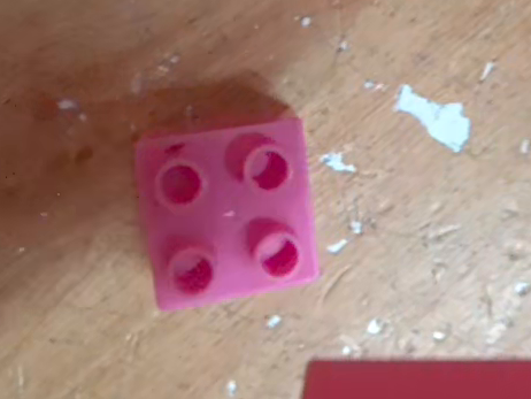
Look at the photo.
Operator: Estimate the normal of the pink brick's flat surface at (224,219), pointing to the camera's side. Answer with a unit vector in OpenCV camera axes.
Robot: (0.03, 0.22, -0.98)
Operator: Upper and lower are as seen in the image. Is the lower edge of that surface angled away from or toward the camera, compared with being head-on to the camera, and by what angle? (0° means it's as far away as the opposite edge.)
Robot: Away from the camera by 14 deg
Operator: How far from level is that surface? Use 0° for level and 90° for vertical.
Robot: 2 deg
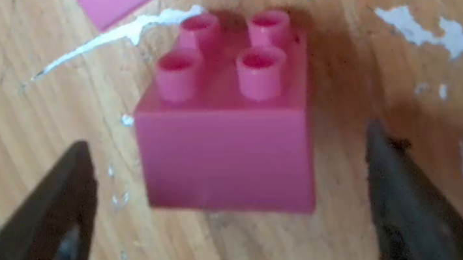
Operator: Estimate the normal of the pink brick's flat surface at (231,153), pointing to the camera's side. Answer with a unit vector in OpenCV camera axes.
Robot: (-0.20, 0.56, -0.80)
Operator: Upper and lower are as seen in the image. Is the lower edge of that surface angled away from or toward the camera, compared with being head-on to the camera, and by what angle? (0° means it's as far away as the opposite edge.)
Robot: Away from the camera by 37 deg
